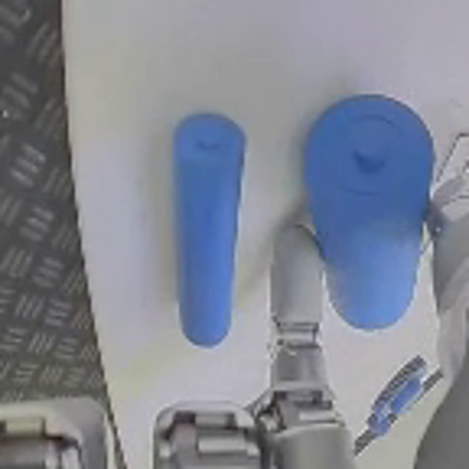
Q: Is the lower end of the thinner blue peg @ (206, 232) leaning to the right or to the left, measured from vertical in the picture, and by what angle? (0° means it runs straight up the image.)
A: 1° to the left
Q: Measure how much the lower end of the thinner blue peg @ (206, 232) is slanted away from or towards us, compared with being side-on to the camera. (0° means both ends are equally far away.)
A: 44° away from us
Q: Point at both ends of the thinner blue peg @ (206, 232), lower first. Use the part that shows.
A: (206, 347) and (210, 116)
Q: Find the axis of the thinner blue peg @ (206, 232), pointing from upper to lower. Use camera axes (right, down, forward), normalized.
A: x=-0.06, y=0.75, z=0.66
